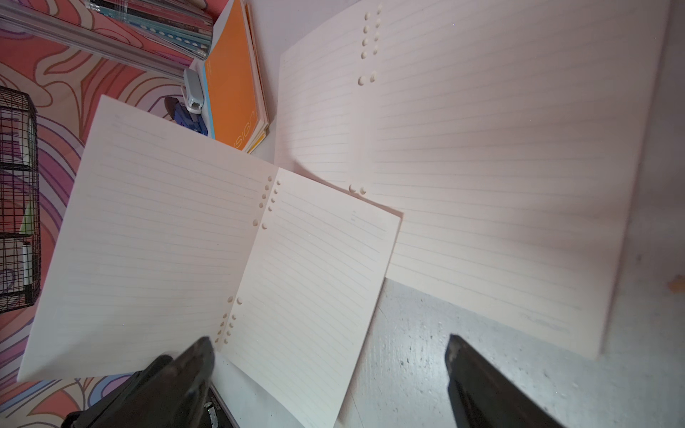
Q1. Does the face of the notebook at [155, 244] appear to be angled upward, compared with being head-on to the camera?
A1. No.

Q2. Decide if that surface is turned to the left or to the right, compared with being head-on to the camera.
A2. To the right.

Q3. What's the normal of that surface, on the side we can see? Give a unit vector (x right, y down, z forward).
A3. x=0.72, y=0.29, z=-0.63

